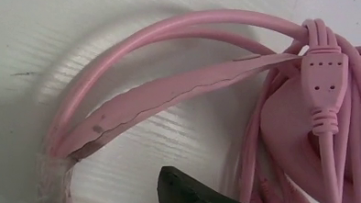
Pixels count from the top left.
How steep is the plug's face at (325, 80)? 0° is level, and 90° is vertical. 47°
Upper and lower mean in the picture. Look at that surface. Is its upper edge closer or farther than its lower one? farther
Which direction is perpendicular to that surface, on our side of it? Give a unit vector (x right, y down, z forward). (-0.16, -0.23, -0.96)
